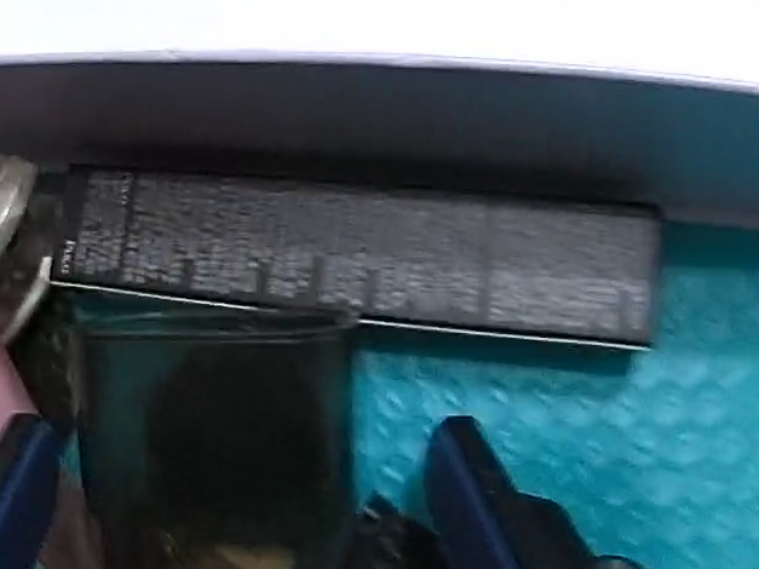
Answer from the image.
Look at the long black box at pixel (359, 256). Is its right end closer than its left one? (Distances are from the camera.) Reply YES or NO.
YES
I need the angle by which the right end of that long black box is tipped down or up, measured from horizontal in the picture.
7° down
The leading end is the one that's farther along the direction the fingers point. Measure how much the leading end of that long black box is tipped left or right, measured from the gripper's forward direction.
69° left
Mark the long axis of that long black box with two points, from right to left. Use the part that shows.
(657, 290) and (60, 221)
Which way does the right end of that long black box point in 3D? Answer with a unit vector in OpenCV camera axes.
x=0.98, y=0.12, z=-0.15
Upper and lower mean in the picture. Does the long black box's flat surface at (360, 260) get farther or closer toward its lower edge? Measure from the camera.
closer
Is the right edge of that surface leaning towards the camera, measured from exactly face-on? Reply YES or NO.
YES
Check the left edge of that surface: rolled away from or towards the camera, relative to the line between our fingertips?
away
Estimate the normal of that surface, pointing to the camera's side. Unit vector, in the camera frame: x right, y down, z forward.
x=-0.13, y=-0.15, z=-0.98
